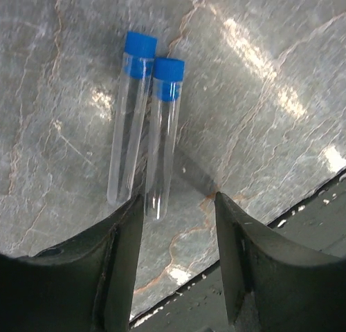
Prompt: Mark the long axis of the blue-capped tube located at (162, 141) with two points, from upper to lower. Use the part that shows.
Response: (171, 58) and (153, 220)

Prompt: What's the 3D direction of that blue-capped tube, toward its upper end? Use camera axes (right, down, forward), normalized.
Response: [0.12, -0.88, -0.47]

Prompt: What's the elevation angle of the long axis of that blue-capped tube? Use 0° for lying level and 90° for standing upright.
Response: 3°.

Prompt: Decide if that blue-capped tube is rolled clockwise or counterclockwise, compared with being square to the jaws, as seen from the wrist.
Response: Clockwise.

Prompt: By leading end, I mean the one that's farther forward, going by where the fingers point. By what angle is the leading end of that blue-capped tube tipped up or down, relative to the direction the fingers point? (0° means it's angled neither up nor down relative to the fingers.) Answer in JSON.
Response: {"direction": "up", "degrees": 68}

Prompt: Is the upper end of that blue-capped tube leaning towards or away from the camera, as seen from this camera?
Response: Towards.

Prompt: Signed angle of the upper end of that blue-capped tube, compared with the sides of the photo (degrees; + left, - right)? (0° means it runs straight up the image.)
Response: -6

